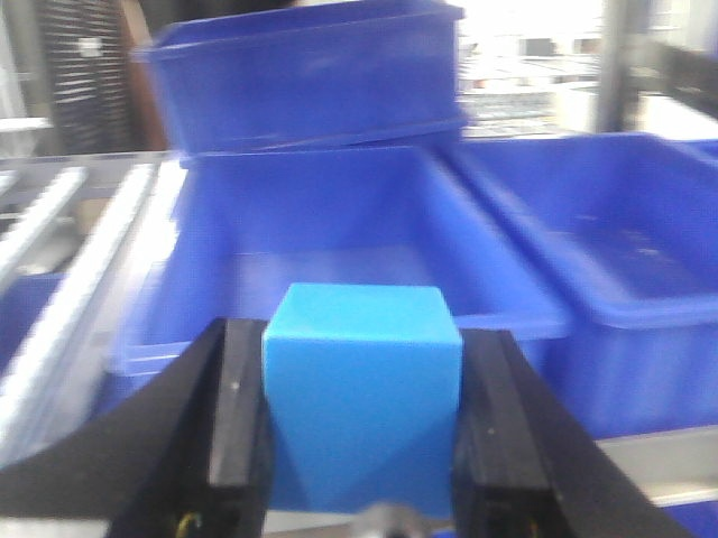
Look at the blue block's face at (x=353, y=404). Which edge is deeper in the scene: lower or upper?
the lower edge
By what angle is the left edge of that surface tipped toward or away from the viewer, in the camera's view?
toward the viewer by 1 degree
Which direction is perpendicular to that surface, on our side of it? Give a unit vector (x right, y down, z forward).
[0.02, 0.35, -0.94]
